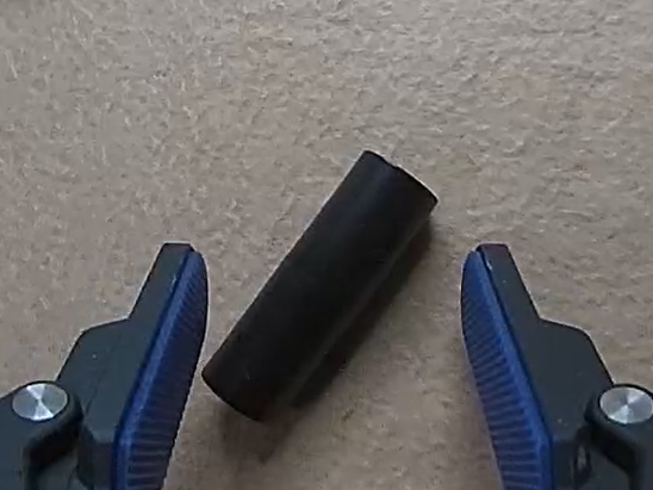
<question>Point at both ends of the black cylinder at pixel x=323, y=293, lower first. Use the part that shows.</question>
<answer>x=236, y=410 and x=408, y=173</answer>
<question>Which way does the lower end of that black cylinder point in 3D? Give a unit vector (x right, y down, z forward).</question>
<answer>[-0.58, 0.82, 0.03]</answer>
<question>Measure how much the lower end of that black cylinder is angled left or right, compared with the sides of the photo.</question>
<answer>36° left</answer>
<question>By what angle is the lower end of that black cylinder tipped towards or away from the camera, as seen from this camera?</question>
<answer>5° away</answer>
